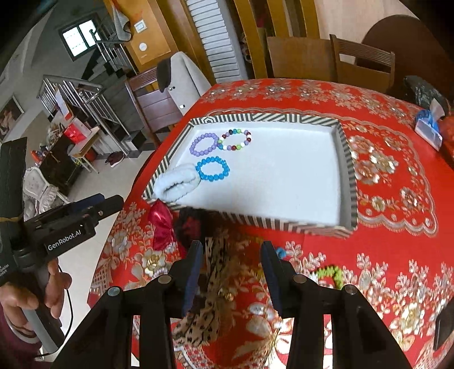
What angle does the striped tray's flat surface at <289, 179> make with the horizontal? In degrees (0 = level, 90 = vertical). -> 1 deg
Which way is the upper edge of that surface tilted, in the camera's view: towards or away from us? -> Away
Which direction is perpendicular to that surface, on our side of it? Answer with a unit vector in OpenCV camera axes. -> (-0.26, -0.58, -0.77)
